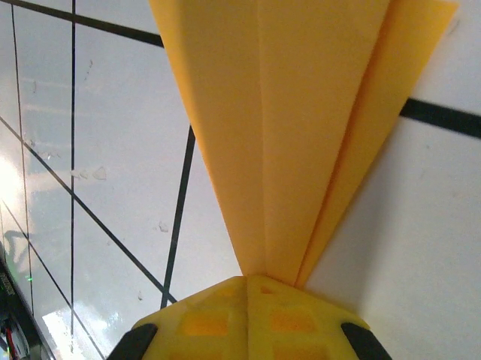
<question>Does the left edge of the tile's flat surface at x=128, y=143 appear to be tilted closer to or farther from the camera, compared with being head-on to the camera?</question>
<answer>Farther.</answer>
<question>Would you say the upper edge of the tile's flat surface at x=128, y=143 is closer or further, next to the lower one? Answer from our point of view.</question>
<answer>Closer.</answer>
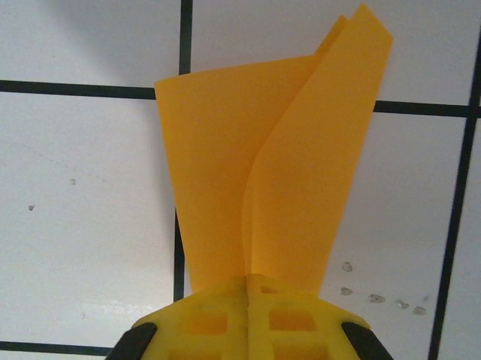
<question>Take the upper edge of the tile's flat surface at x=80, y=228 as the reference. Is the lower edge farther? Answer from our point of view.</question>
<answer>Yes.</answer>
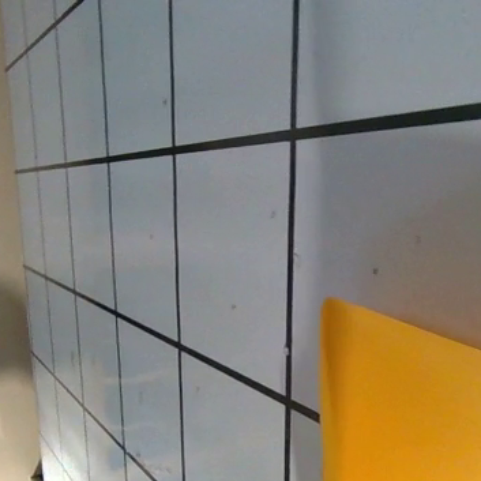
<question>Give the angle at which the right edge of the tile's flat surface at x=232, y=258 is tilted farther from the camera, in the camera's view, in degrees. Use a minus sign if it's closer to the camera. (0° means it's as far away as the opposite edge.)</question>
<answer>-60</answer>
